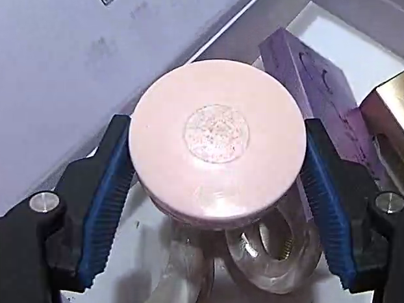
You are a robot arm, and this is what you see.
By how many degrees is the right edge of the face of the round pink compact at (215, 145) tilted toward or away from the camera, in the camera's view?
0°

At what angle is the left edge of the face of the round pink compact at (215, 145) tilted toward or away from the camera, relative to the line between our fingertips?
1° away

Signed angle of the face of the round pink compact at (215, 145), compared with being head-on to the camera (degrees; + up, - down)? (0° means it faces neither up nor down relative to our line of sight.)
21

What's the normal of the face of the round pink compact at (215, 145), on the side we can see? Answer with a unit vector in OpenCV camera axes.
x=-0.03, y=-0.34, z=-0.94

